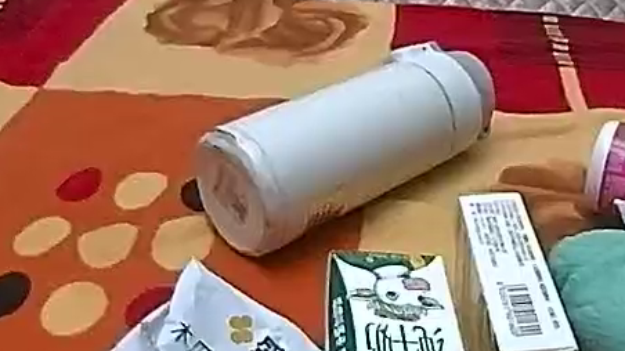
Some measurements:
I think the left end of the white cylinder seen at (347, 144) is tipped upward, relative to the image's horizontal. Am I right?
No
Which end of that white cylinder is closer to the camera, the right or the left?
Left
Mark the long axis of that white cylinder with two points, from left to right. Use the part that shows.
(208, 219) and (488, 71)
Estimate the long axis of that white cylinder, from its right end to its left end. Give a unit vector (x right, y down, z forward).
[-0.74, 0.40, -0.53]
